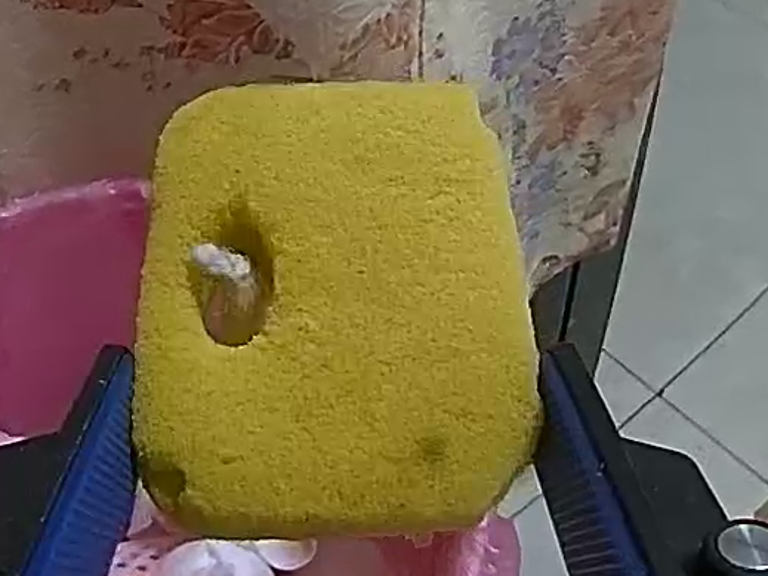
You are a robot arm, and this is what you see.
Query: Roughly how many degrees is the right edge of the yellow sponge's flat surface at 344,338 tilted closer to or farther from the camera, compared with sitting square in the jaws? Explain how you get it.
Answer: Normal (right, down, forward): (0.02, -0.40, -0.92)
Line between the fingertips: (1.00, 0.00, 0.06)
Result: 2° closer
